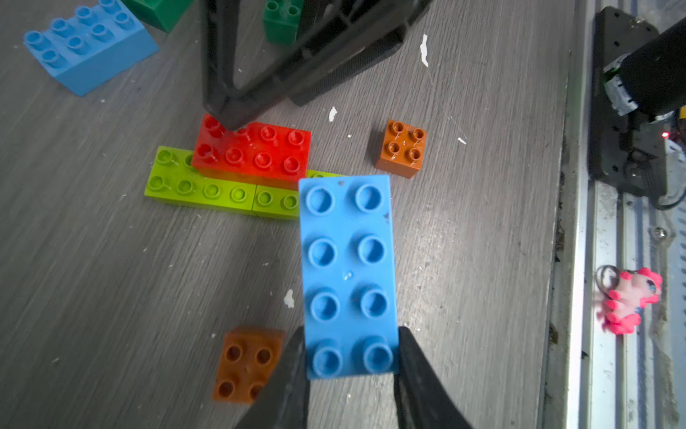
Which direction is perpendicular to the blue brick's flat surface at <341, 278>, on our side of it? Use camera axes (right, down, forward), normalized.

x=0.01, y=-0.02, z=-1.00

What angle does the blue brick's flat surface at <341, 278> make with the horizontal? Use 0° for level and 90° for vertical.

13 degrees

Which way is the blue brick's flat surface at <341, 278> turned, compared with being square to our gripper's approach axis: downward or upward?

upward

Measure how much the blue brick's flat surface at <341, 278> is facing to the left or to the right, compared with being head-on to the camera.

0 degrees

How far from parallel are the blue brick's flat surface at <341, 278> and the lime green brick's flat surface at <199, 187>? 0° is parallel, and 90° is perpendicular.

10 degrees

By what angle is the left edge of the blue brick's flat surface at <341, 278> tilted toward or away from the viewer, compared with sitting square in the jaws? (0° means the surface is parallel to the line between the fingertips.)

2 degrees toward the viewer

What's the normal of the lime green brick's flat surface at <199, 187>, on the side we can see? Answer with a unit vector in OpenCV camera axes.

x=0.13, y=-0.14, z=-0.98

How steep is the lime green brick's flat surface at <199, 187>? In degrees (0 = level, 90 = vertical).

4 degrees

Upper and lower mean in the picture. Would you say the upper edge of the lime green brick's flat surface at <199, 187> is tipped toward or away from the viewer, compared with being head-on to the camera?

away from the viewer

